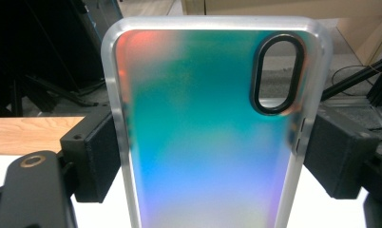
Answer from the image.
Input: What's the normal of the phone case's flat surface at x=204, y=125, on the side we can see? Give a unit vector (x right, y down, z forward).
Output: x=-0.05, y=0.39, z=-0.92
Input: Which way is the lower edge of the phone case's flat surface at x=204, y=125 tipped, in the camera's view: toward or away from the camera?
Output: Away
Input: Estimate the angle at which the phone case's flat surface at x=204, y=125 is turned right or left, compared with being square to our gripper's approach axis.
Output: Left by 2 deg
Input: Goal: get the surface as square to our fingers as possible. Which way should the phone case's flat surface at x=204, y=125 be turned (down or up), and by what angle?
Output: Turn it up by 5 deg
